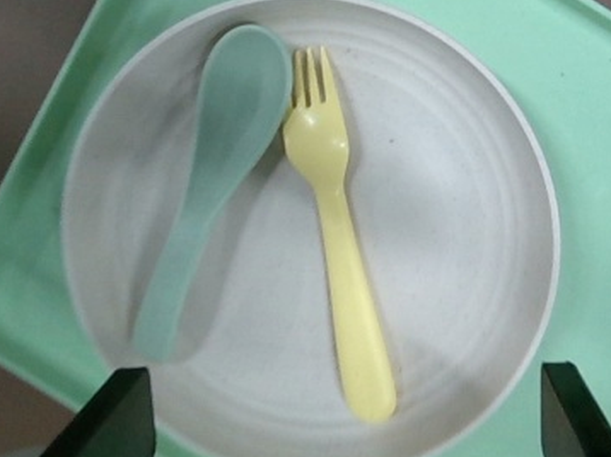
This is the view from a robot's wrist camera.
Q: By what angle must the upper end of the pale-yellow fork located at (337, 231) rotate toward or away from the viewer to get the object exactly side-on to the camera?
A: Turn it 14° away from the viewer
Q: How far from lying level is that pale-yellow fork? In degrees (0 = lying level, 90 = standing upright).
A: 2°
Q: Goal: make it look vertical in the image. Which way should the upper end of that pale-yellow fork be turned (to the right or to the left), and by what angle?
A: Turn it 11° right
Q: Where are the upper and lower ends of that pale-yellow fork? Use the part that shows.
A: (300, 49) and (376, 424)
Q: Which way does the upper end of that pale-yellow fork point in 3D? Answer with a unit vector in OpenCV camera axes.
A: x=-0.20, y=-0.95, z=-0.22
